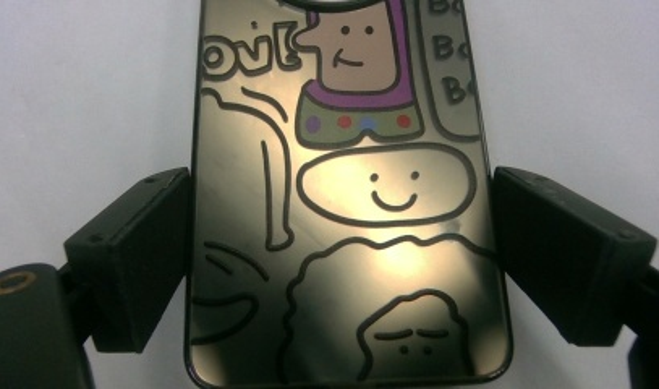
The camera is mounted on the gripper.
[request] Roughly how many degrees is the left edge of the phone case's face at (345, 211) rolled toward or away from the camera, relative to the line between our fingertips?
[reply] 0 deg
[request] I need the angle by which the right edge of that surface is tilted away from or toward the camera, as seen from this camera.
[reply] Away by 6 deg
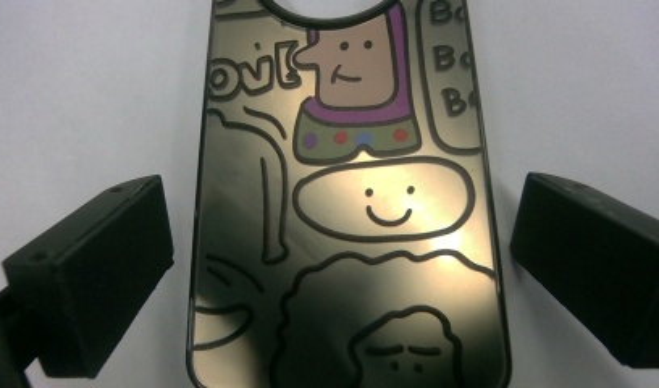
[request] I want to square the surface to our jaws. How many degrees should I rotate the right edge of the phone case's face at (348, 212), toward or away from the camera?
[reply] Turn it away from the camera by 7 deg
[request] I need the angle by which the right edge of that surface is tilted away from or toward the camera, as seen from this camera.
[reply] Toward by 1 deg
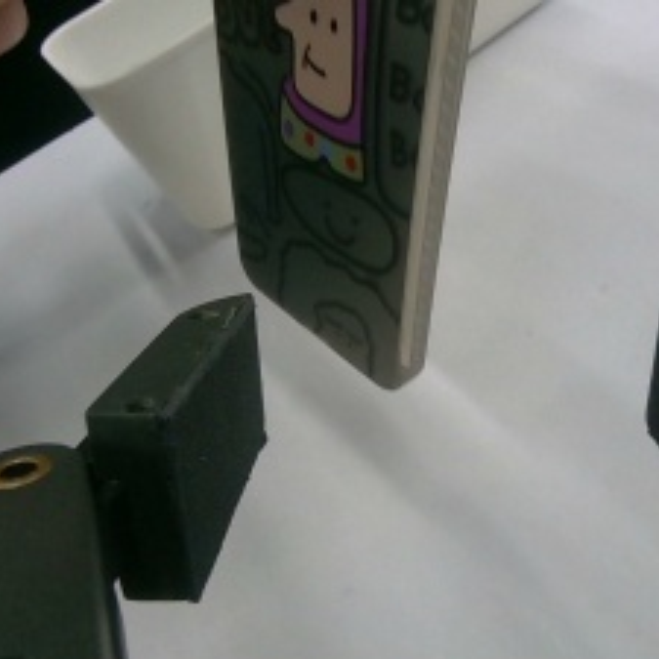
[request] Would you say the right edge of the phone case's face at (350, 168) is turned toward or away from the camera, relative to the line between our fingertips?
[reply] Toward
